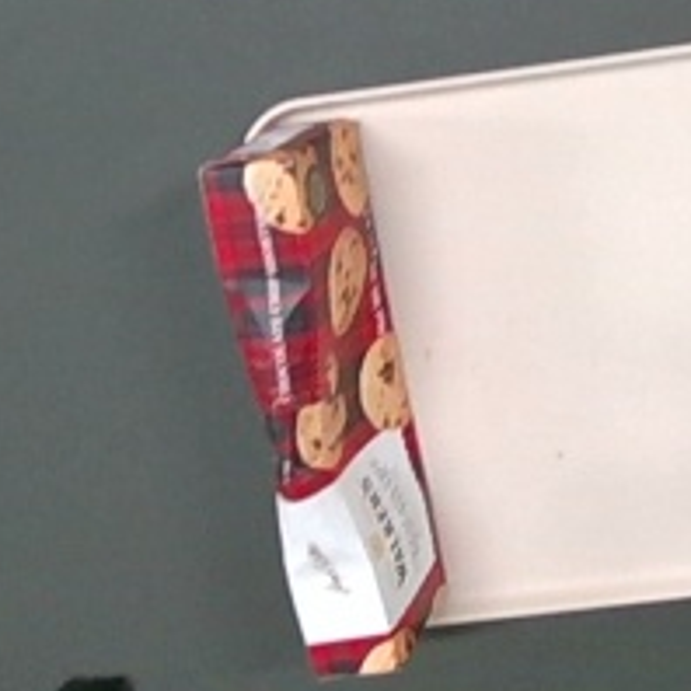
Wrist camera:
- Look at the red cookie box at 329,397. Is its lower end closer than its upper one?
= No
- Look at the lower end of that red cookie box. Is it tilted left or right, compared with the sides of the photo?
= Right
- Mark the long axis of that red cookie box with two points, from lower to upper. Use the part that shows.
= 392,668 and 268,132
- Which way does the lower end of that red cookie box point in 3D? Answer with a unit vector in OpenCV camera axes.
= (0.21, 0.92, 0.32)
